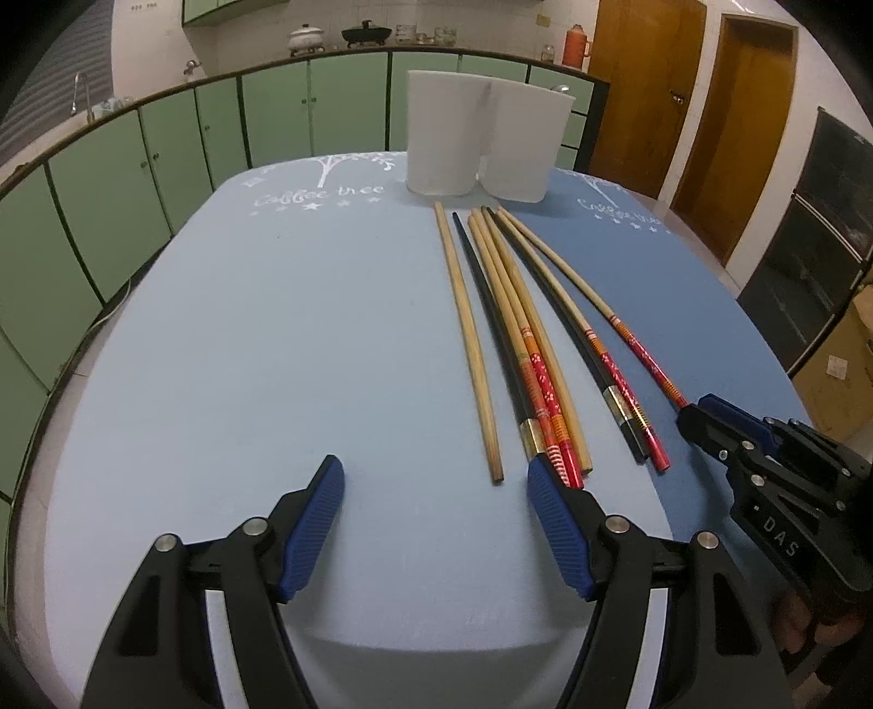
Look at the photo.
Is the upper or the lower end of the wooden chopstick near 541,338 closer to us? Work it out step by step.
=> Ends: upper 482,210; lower 587,472
Axis, lower to upper (right, down, forward): [-0.10, -0.76, 0.65]
Result: The lower end
